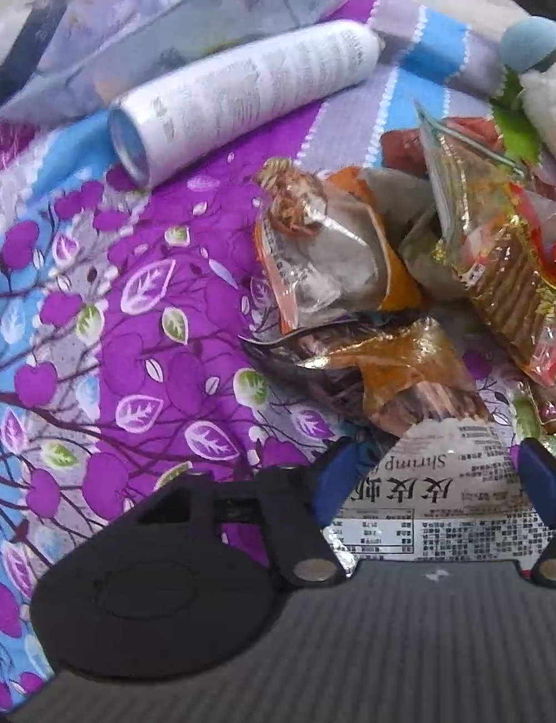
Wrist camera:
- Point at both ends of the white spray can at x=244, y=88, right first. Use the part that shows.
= x=380, y=40 and x=118, y=158
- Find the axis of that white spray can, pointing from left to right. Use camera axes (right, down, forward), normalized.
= (0.65, -0.70, 0.31)
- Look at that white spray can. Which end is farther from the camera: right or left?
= Right
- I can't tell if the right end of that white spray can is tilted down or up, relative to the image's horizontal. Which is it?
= Up
